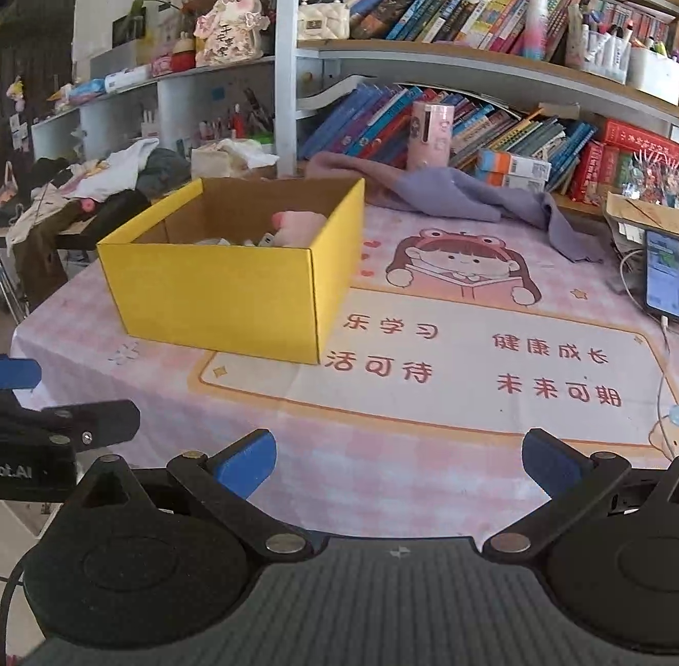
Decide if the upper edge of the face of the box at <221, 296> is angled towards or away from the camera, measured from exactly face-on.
towards
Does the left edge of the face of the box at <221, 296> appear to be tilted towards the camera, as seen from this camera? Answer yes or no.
no
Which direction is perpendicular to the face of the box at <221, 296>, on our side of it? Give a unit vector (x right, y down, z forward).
[-0.22, 0.62, -0.76]
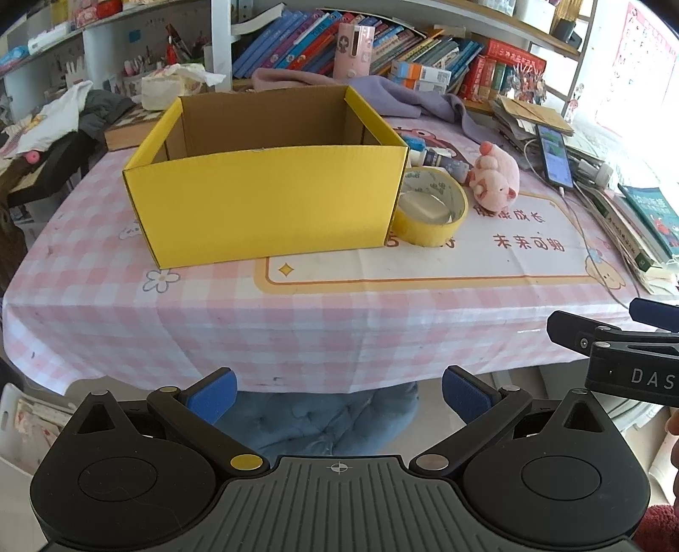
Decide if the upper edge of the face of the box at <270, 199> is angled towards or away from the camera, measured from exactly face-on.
towards
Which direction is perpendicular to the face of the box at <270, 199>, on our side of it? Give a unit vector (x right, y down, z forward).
[0.17, 0.74, -0.65]
